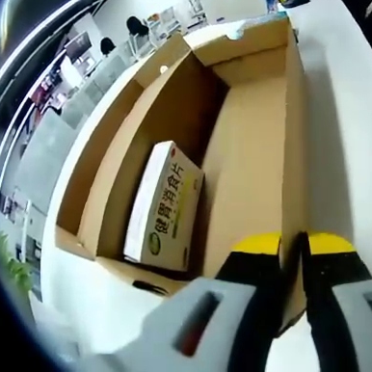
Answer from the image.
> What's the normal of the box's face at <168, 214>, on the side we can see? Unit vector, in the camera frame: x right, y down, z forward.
(0.75, -0.01, -0.66)
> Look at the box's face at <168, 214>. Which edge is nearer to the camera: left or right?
left
